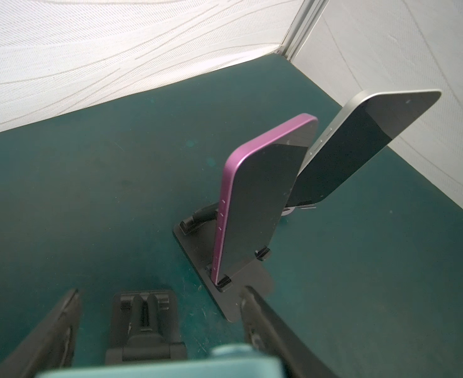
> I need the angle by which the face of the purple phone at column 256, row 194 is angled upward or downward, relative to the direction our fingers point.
13 degrees downward.
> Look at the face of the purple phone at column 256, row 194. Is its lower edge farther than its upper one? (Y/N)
Y
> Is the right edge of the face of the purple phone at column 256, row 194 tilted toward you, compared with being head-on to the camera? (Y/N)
N
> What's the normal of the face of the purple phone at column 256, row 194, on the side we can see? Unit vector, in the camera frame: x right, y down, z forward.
(0.68, 0.58, -0.45)
